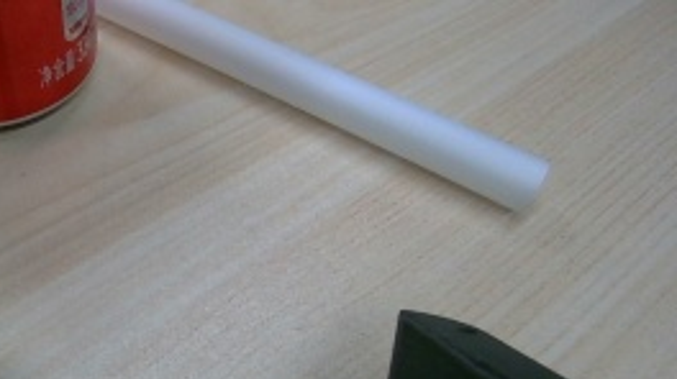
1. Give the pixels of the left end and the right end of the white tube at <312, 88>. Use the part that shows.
<98, 1> and <546, 184>
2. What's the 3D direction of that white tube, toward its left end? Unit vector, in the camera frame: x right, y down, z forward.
(-0.89, -0.45, 0.06)
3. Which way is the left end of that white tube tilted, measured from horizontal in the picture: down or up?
up
